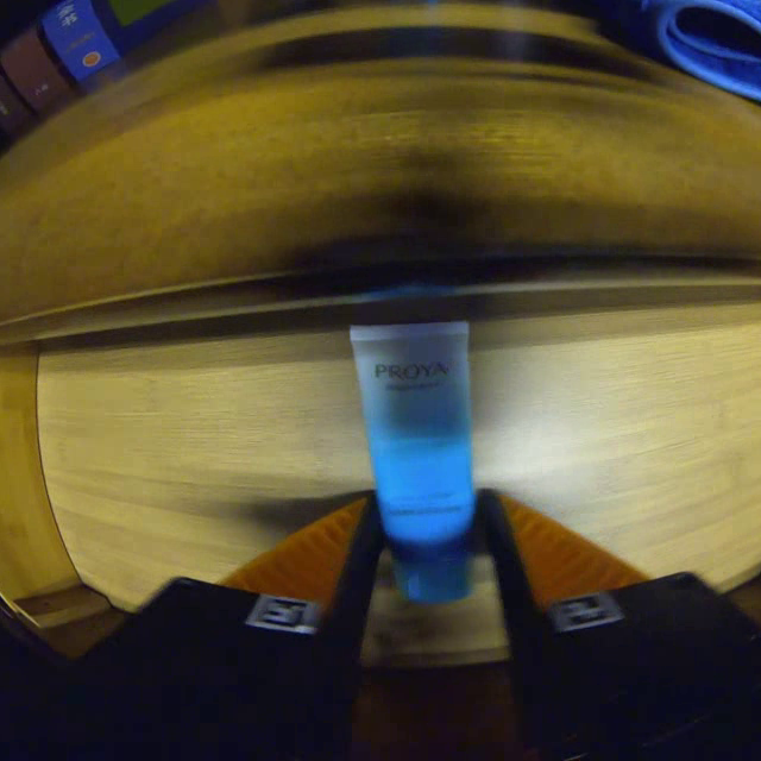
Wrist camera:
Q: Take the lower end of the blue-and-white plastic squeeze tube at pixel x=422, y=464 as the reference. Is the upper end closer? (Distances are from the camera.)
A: yes
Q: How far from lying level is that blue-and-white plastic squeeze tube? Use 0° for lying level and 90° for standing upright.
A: 14°
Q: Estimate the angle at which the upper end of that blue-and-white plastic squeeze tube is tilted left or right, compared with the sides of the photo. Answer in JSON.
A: {"direction": "left", "degrees": 5}
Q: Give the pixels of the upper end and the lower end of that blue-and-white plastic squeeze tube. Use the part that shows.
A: x=410, y=322 and x=436, y=604
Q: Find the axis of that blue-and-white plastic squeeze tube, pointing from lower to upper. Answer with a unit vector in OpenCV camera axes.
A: [-0.08, -0.98, -0.18]
